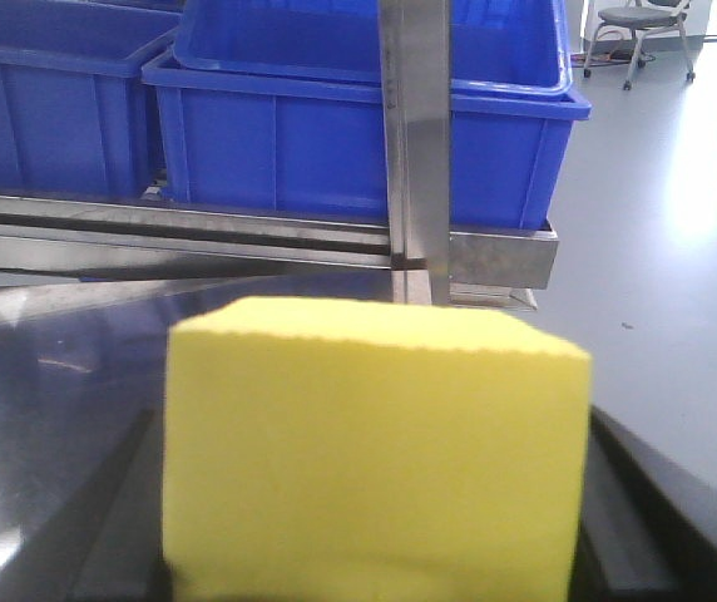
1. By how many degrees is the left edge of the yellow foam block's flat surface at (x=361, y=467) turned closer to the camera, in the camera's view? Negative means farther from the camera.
-2
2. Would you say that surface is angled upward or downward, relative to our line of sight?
down
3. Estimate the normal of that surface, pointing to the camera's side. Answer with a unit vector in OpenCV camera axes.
(-0.04, 0.23, -0.97)
